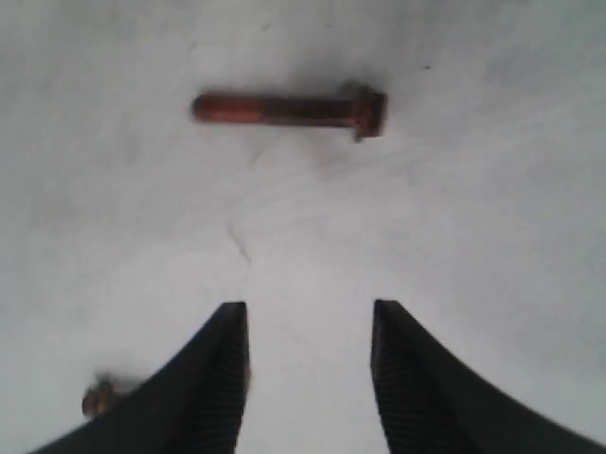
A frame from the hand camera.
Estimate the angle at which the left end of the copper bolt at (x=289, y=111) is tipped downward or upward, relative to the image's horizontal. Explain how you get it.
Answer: Ends: left (x=192, y=105); right (x=385, y=117)
Result: 3° up
